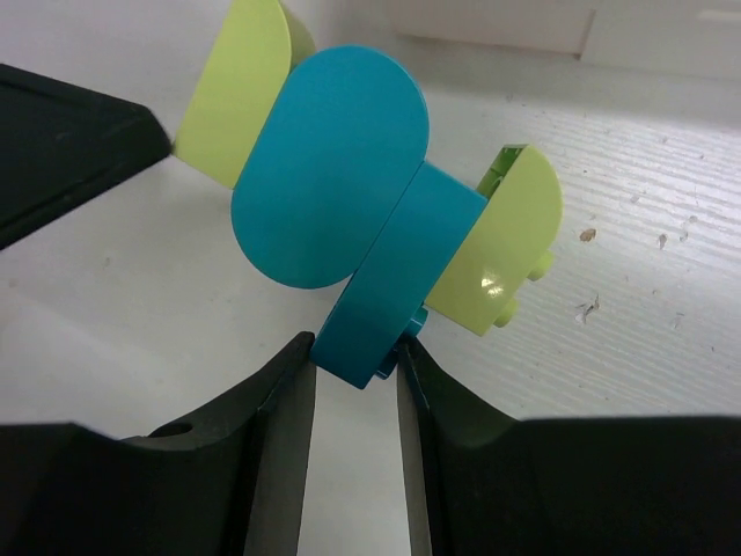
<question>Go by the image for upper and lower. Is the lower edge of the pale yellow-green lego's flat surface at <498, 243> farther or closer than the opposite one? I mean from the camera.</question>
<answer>farther</answer>
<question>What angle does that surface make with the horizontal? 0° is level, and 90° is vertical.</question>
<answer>17 degrees</answer>
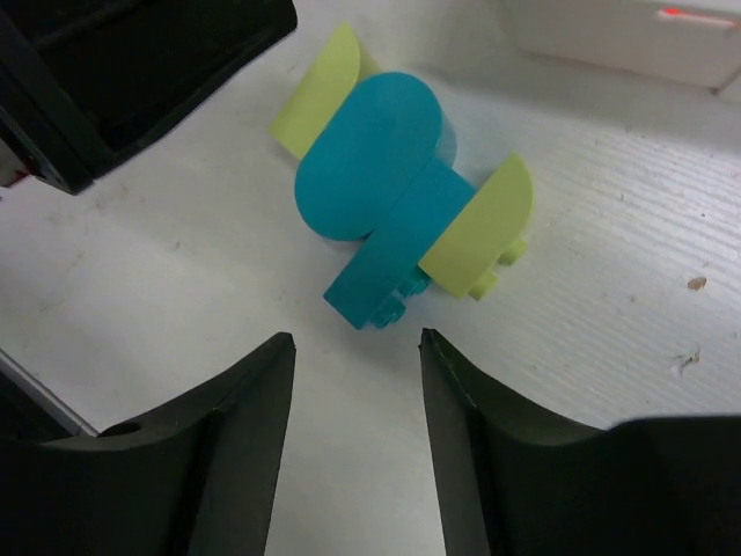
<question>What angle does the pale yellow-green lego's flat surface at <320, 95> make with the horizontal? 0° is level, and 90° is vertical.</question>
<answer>1 degree</answer>
